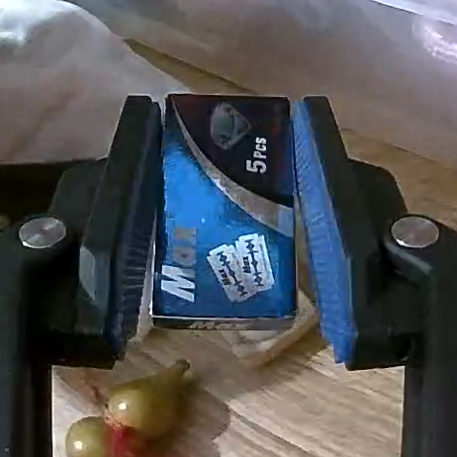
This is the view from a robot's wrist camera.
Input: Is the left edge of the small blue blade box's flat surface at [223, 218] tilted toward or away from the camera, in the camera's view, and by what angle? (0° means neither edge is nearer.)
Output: 1 deg away
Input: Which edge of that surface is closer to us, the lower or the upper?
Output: Lower
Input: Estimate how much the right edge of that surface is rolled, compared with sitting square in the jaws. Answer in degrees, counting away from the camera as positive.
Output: -2
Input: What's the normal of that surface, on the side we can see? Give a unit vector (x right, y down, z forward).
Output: (-0.01, -0.40, -0.92)
